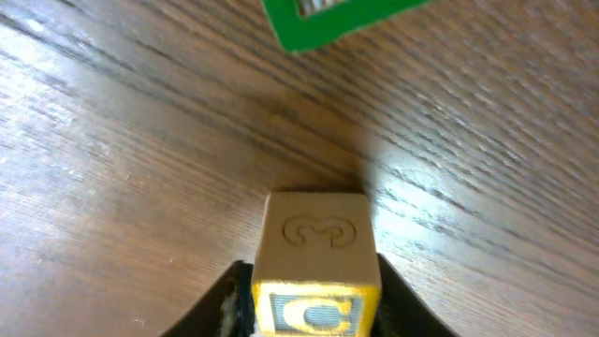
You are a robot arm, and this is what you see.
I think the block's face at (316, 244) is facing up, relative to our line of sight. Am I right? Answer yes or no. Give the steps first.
Normal (right, down, forward): [-0.03, -0.75, -0.66]
Result: Yes.

